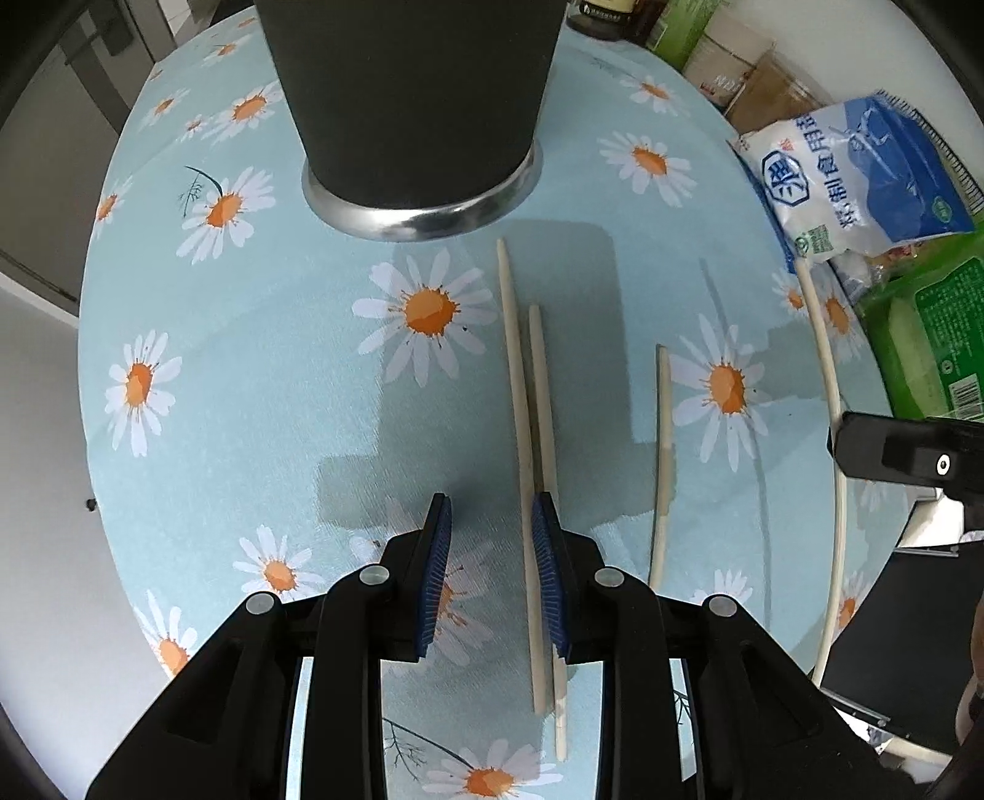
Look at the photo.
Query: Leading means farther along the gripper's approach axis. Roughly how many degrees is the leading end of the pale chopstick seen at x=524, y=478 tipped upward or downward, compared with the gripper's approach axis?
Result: 65 degrees up
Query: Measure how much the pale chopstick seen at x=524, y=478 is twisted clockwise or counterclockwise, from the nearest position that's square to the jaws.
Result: 5 degrees CCW
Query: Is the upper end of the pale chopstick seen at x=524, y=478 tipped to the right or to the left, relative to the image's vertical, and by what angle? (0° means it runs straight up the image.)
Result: 4 degrees left
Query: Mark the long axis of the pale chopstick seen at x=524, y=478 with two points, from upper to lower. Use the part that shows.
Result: x=503, y=238 and x=539, y=715
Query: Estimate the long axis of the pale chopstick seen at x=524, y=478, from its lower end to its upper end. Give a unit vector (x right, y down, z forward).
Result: x=-0.07, y=-0.98, z=0.19
